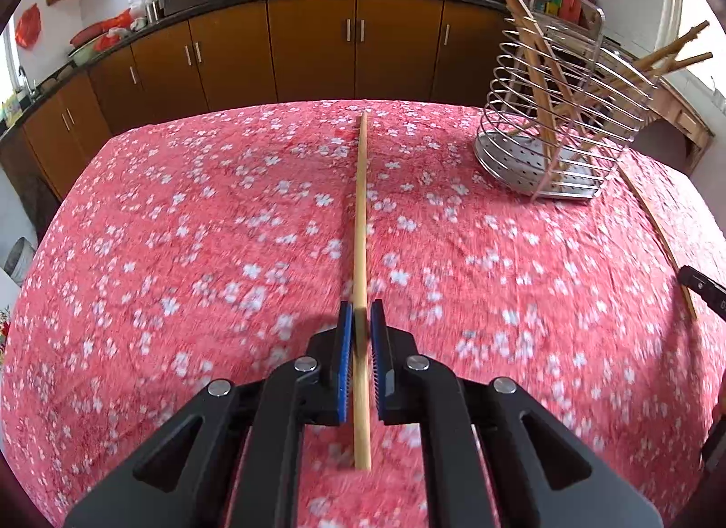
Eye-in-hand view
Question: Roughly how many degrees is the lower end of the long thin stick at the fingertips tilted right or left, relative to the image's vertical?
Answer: 0°

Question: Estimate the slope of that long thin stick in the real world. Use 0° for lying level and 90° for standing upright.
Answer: 0°

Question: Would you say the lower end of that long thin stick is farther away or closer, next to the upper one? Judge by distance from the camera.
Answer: Closer

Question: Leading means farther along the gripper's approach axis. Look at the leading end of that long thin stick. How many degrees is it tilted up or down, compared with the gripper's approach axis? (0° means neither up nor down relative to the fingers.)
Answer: Up by 38°

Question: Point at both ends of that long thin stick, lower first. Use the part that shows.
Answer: x=360, y=470 and x=361, y=111

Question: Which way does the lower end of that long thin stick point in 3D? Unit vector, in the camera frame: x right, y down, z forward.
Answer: x=0.00, y=0.85, z=-0.53

